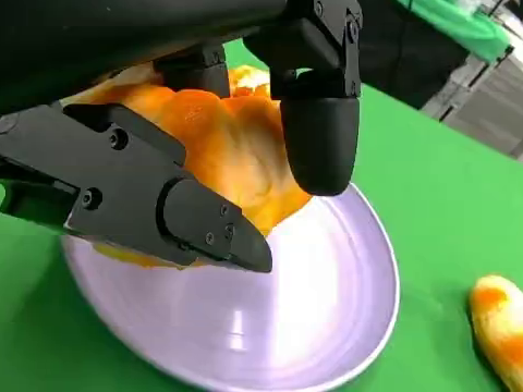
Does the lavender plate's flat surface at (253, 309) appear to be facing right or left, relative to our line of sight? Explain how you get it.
Normal (right, down, forward): (0.40, -0.67, -0.63)
Result: right
